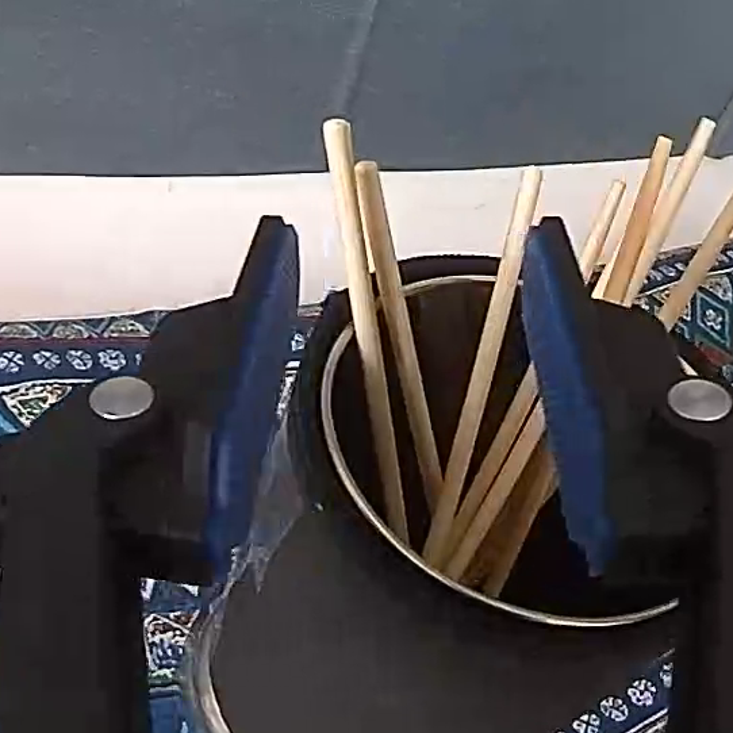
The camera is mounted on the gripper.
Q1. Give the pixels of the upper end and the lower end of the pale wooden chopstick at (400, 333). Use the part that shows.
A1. (362, 160) and (439, 504)

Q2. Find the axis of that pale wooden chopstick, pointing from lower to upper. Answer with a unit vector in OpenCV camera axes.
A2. (-0.20, -0.86, -0.47)

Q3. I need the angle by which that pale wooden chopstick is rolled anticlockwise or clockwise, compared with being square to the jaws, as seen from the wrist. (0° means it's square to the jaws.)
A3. 11 degrees anticlockwise

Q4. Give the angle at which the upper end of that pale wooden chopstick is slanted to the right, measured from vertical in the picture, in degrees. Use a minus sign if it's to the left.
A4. -13

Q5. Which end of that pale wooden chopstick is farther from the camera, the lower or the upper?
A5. lower

